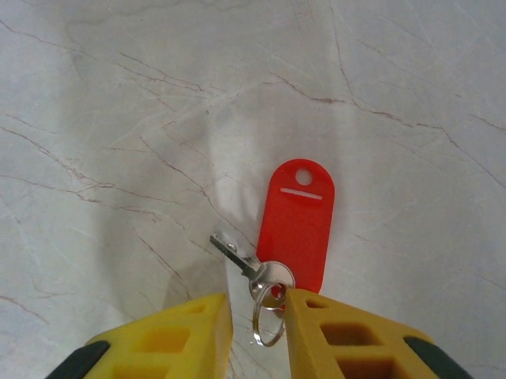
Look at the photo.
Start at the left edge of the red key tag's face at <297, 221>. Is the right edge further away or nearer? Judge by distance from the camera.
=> Further away
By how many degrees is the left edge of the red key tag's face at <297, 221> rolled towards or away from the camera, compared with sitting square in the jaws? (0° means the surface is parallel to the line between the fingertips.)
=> 7 degrees towards the camera
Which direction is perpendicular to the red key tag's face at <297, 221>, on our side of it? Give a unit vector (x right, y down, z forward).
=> (0.12, -0.22, -0.97)
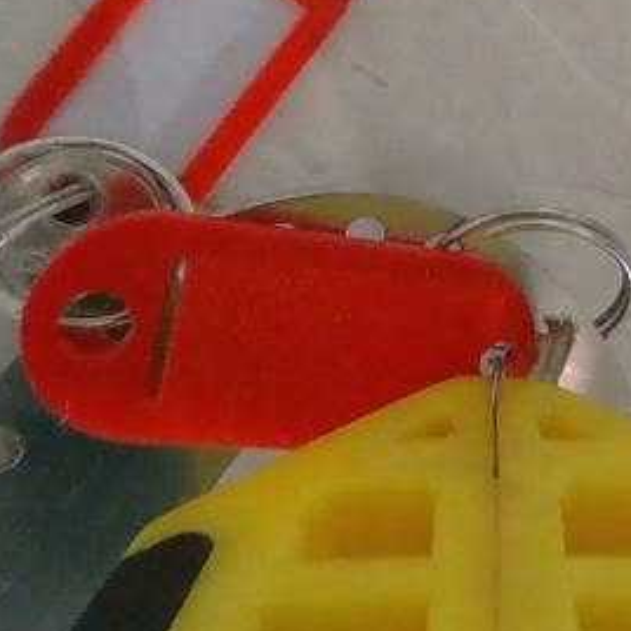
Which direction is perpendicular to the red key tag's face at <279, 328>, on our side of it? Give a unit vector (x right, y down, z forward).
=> (0.01, 0.22, -0.98)
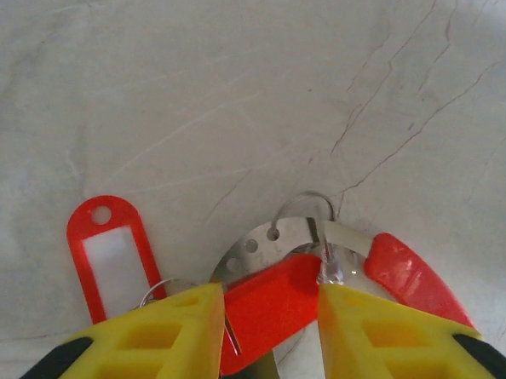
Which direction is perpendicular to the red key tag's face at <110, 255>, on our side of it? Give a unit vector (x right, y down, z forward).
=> (0.17, -0.14, -0.98)
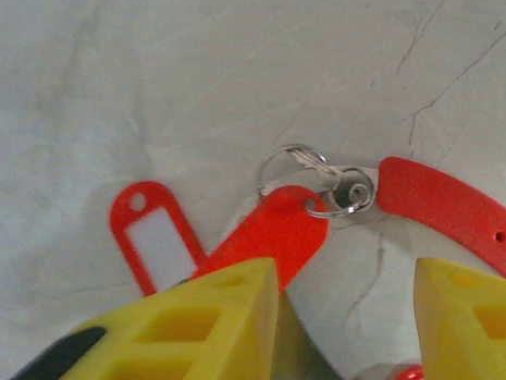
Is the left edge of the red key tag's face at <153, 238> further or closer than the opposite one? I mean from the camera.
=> Further
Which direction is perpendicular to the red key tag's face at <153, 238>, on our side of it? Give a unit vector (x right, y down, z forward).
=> (-0.24, -0.02, -0.97)
